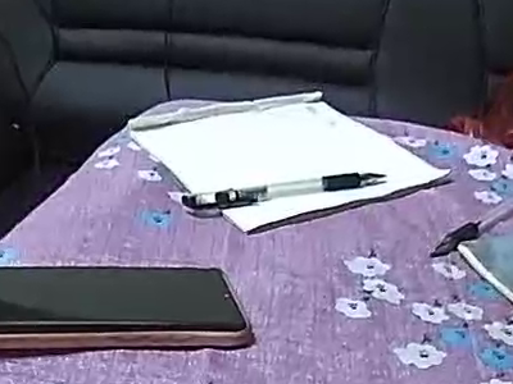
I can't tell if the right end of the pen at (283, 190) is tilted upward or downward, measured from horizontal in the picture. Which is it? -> Upward.
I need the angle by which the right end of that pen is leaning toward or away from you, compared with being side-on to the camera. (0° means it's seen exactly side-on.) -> 26 deg away from me.
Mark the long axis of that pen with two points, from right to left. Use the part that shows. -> (384, 176) and (183, 206)
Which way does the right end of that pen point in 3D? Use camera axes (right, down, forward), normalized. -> x=0.90, y=-0.15, z=0.41
